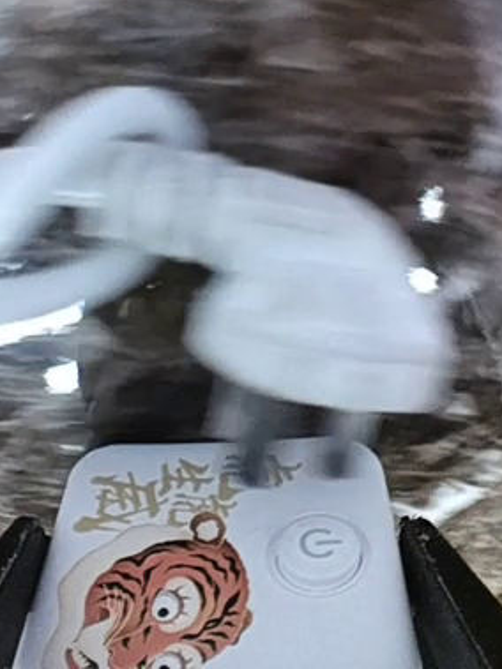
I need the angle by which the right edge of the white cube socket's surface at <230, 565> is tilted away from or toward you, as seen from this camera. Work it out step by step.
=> Normal (right, down, forward): x=0.01, y=-0.67, z=-0.75
Result: toward by 1°
